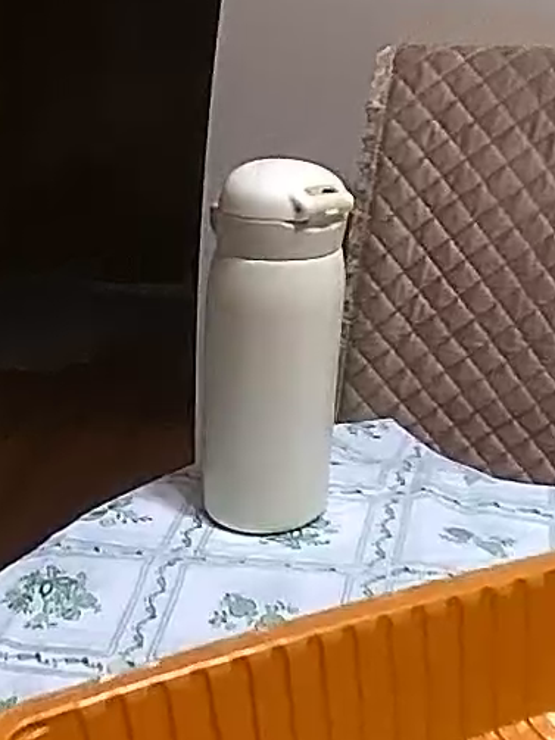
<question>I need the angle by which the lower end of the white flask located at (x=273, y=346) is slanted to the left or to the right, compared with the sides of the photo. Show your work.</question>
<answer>Ends: lower (x=259, y=536); upper (x=295, y=158)
Result: to the left by 6 degrees</answer>
